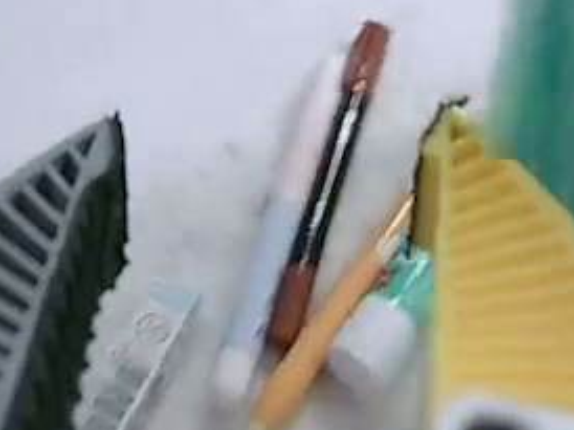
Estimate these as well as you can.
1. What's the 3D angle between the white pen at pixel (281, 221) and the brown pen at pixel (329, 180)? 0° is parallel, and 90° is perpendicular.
2 degrees
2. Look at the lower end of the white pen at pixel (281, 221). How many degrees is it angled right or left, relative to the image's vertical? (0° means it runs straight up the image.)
left by 18 degrees
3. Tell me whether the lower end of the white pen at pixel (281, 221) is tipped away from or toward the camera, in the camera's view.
toward
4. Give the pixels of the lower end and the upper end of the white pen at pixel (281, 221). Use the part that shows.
(221, 407) and (337, 51)
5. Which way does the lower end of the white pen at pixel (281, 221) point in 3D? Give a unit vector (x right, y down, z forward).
x=-0.25, y=0.73, z=-0.64
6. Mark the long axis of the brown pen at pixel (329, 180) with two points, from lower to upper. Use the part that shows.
(278, 347) and (377, 23)
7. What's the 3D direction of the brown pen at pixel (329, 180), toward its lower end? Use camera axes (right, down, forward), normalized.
x=-0.27, y=0.74, z=-0.61
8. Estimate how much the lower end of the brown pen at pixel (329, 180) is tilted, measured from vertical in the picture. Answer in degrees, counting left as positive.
17
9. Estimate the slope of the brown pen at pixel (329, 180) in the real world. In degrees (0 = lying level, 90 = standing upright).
4 degrees
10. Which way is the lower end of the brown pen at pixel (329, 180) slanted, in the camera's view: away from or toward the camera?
toward
